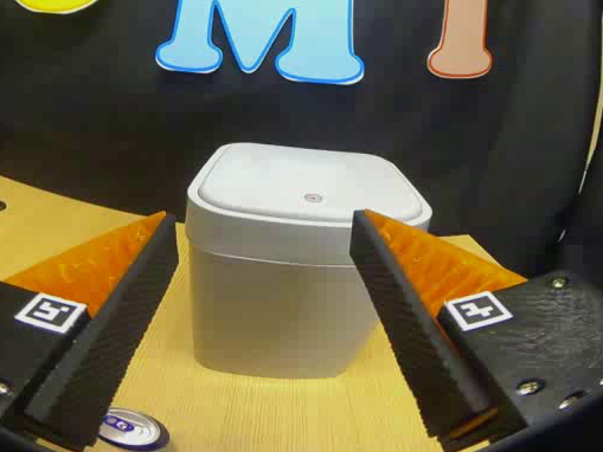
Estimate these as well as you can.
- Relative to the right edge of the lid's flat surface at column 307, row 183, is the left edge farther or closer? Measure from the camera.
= Closer.
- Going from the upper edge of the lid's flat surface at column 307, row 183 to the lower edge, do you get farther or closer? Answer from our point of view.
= Closer.
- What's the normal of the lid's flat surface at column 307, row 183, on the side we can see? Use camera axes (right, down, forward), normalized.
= [0.10, -0.88, -0.47]
